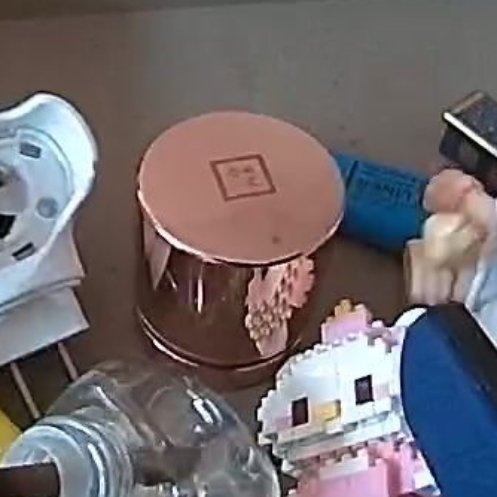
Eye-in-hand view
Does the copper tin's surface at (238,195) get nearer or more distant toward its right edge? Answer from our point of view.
More distant.
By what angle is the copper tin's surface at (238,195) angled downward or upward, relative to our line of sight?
38 degrees up.
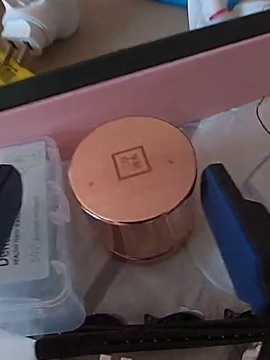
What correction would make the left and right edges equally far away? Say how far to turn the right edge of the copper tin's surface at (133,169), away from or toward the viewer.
Turn it 6 degrees away from the viewer.
